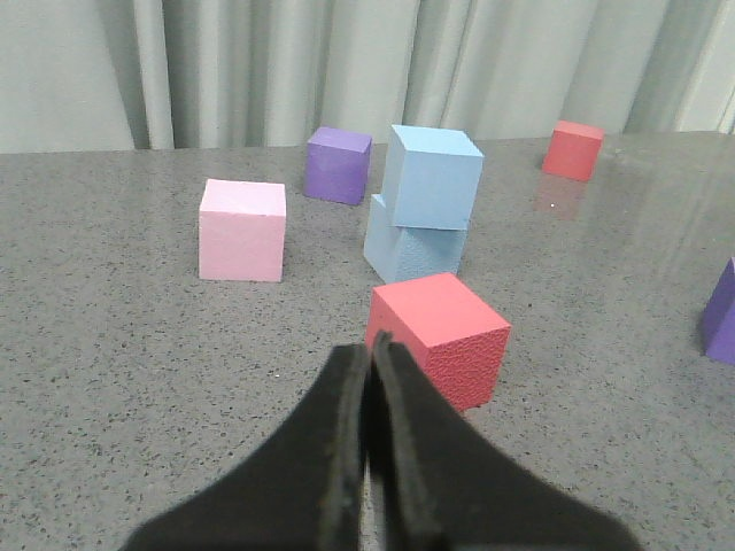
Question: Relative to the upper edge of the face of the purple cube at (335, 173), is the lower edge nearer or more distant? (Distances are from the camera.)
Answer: More distant.

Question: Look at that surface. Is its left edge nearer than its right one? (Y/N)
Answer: N

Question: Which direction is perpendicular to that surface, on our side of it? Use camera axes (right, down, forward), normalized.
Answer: x=-0.17, y=0.51, z=-0.84

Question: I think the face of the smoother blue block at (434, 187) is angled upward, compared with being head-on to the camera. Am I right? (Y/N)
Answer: N

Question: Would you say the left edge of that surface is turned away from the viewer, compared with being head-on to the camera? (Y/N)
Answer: N

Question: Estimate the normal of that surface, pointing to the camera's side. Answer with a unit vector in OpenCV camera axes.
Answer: x=0.13, y=0.54, z=-0.83

